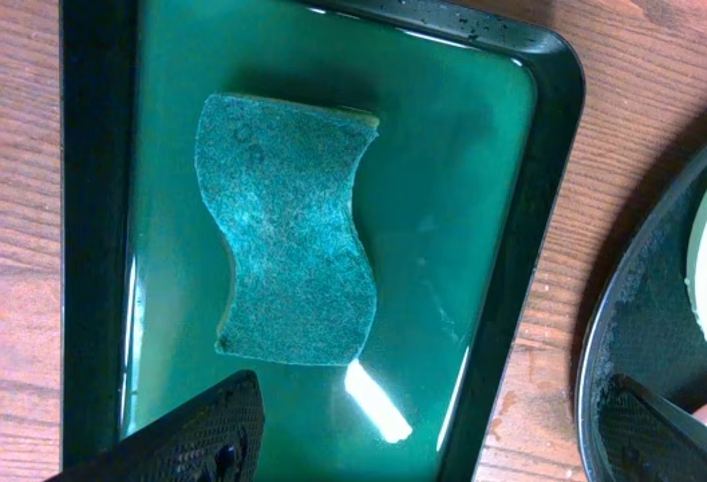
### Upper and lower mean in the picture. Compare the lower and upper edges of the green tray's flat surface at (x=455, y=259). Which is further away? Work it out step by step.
Normal (right, down, forward): [0.00, 0.28, -0.96]
Result: The lower edge

